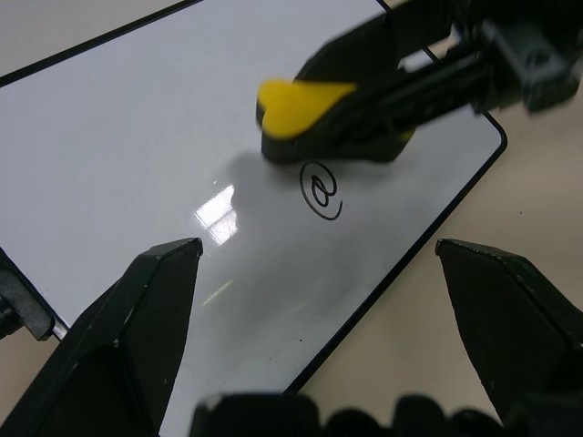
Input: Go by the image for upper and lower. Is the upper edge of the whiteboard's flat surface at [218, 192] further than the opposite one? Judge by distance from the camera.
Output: yes
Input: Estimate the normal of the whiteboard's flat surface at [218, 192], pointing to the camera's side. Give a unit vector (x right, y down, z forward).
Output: x=0.27, y=-0.33, z=-0.90
